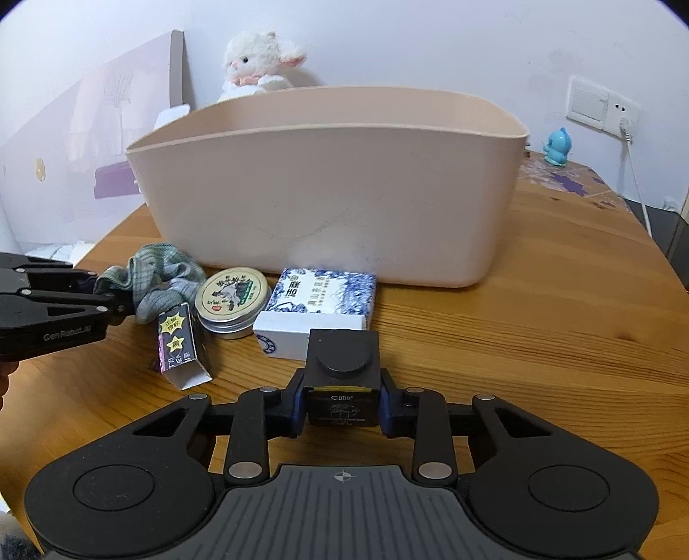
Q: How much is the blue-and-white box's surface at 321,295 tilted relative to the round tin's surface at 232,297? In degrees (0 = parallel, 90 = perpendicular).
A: 2°
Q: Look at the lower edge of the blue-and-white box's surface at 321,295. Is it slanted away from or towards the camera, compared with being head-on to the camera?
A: Towards the camera
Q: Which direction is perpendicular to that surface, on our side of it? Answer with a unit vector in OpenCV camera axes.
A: [-0.04, -0.76, -0.65]
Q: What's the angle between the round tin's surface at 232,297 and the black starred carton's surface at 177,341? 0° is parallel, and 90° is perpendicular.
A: 1°
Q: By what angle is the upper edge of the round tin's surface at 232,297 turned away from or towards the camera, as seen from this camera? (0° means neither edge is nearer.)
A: 47° away from the camera
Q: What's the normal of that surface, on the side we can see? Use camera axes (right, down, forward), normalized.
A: [-0.03, -0.74, -0.67]
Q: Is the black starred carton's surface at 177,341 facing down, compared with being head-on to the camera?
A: No
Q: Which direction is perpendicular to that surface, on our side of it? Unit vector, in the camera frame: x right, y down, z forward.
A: [-0.03, -0.75, -0.66]
